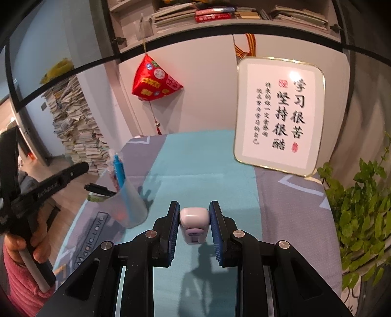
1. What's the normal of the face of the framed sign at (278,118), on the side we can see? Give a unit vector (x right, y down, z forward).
[-0.51, 0.24, -0.83]
